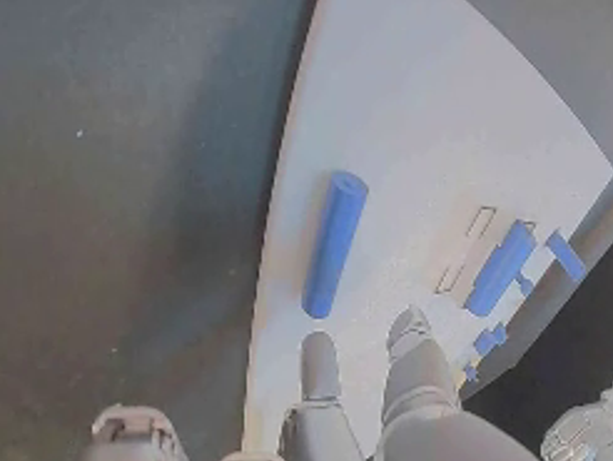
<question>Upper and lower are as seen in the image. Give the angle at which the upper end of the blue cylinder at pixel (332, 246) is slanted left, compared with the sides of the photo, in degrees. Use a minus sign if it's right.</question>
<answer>-15</answer>
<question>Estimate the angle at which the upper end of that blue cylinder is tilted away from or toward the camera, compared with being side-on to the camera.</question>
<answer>toward by 32 deg</answer>
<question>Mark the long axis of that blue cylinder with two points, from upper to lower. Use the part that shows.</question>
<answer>(352, 174) and (314, 318)</answer>
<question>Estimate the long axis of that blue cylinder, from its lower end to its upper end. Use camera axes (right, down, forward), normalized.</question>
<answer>x=0.21, y=-0.84, z=-0.50</answer>
